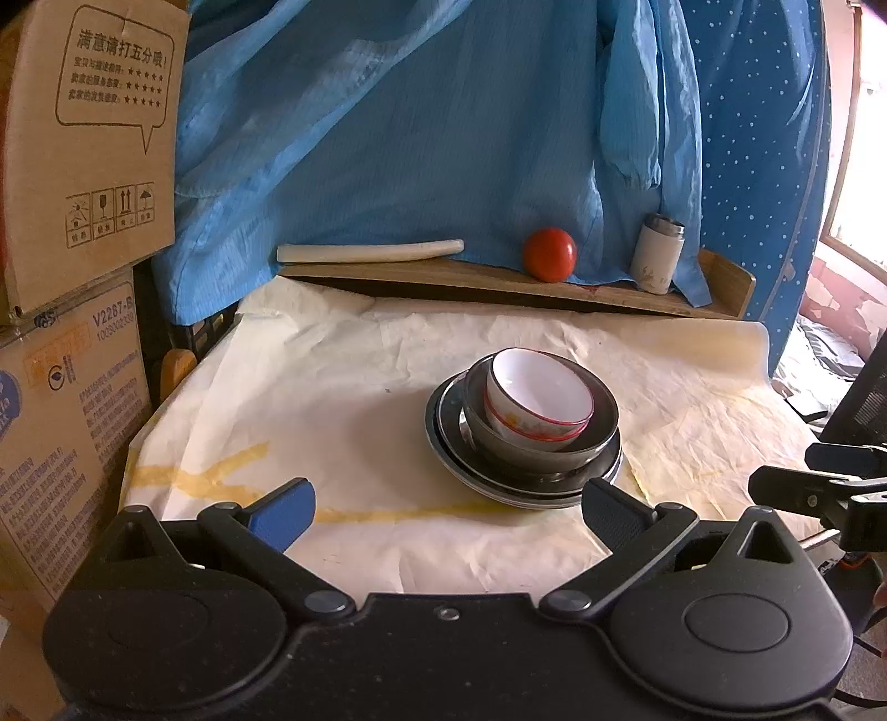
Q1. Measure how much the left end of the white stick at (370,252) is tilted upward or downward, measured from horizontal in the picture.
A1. 3° down

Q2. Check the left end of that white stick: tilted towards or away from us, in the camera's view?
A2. towards

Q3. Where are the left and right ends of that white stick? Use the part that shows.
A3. (277,259) and (463,250)

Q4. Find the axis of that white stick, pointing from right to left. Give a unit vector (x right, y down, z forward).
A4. (-0.94, 0.09, -0.32)

